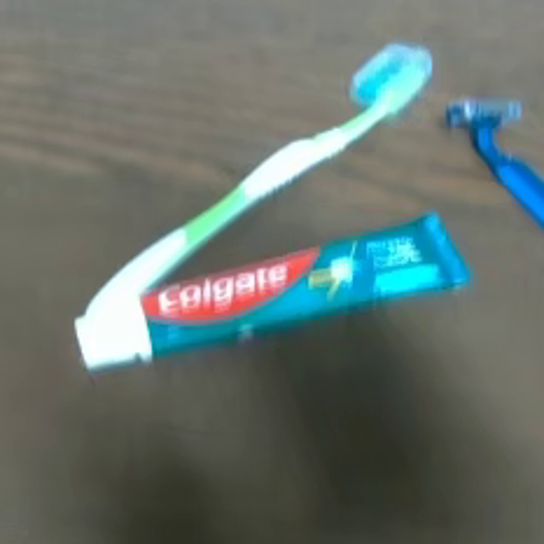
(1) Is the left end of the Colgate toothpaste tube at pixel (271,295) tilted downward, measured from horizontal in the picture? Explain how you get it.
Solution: Ends: left (81,346); right (461,244)
Result: yes
